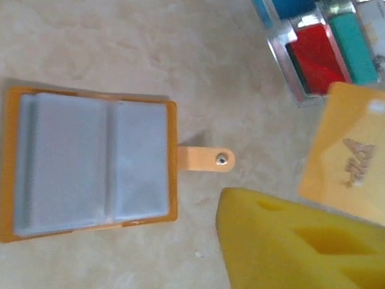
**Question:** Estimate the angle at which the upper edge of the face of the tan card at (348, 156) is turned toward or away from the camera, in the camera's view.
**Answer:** 2 degrees away.

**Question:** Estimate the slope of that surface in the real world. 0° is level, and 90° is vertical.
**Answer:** 73 degrees.

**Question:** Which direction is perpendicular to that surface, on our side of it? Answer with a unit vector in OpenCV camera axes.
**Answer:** [-0.45, -0.05, -0.89]

